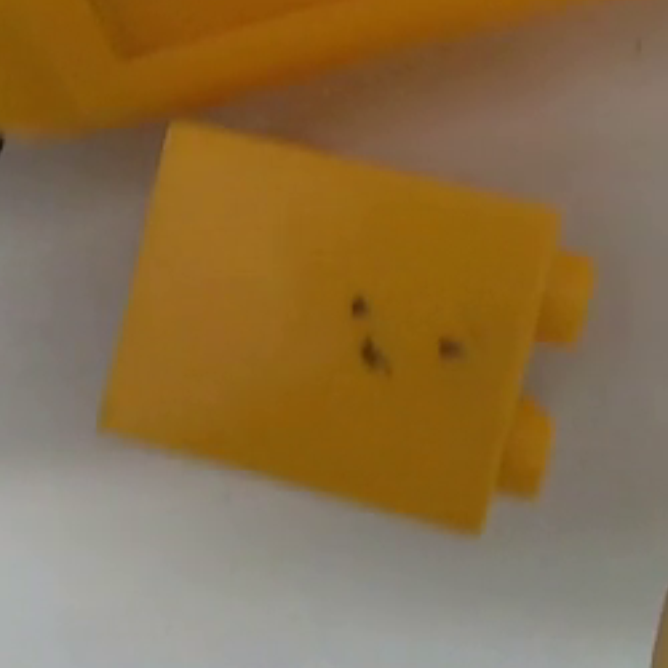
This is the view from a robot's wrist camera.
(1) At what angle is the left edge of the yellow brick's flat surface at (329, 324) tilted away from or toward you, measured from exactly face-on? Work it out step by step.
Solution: Normal (right, down, forward): x=-0.09, y=0.06, z=-0.99
Result: 5° away from me
